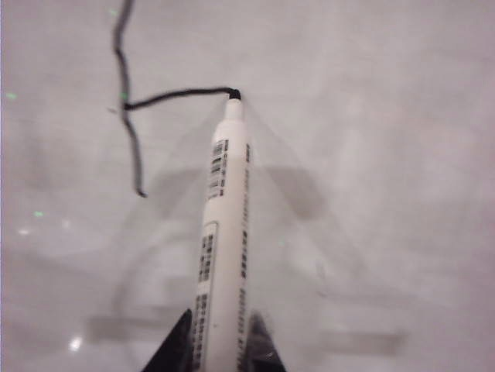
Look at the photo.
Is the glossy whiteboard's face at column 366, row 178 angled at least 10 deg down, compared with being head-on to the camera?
Yes.
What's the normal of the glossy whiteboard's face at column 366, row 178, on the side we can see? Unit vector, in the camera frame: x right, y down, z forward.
(-0.08, 0.43, -0.90)
